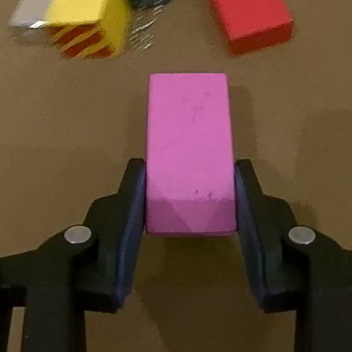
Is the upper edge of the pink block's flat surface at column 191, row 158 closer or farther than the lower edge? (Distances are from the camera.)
Farther
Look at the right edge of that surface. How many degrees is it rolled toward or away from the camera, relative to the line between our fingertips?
3 deg away
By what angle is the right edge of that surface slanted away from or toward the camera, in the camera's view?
2 deg away
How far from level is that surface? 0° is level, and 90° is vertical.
11 deg
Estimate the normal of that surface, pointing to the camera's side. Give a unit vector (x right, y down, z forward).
x=0.00, y=-0.25, z=-0.97
